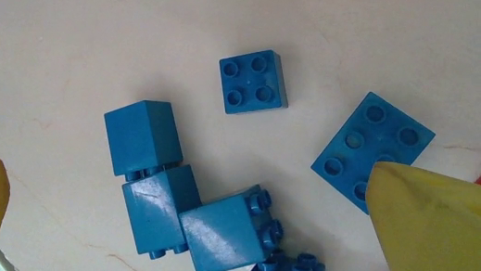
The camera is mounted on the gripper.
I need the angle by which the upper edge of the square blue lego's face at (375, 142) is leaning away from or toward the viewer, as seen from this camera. 1 degree toward the viewer
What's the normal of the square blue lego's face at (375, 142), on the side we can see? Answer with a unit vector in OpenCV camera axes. (-0.29, 0.01, -0.96)
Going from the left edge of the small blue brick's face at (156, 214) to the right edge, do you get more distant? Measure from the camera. No
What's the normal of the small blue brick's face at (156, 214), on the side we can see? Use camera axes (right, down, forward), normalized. (-0.32, 0.04, -0.95)
